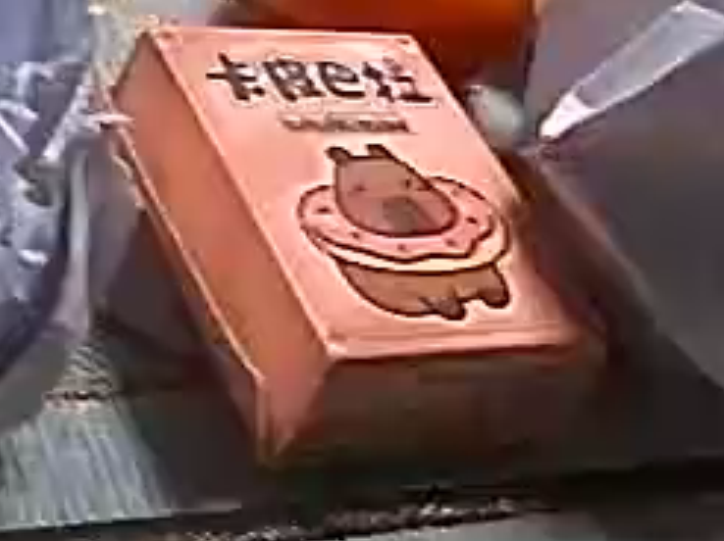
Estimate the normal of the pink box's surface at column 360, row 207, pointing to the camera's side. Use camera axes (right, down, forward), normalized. [0.37, -0.70, -0.61]
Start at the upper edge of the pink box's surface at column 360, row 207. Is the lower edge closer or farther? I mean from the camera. closer
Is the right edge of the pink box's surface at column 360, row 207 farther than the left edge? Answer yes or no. yes
